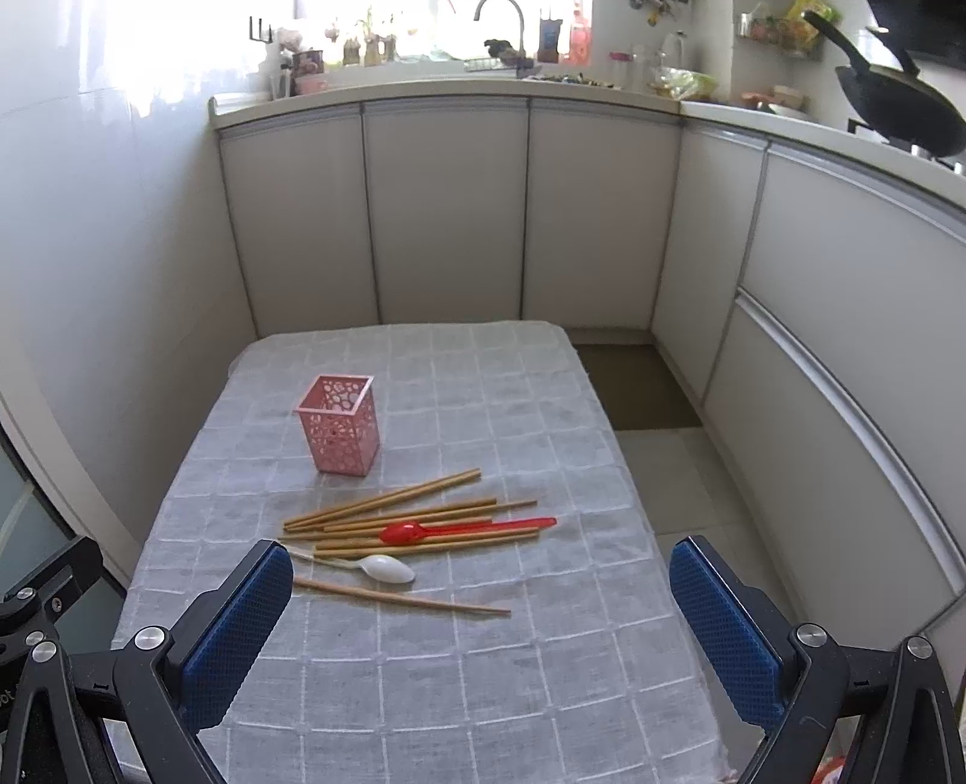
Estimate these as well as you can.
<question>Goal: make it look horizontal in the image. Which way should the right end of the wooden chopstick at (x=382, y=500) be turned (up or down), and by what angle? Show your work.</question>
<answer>Ends: right (x=481, y=472); left (x=283, y=525)
Result: Turn it down by 15°</answer>
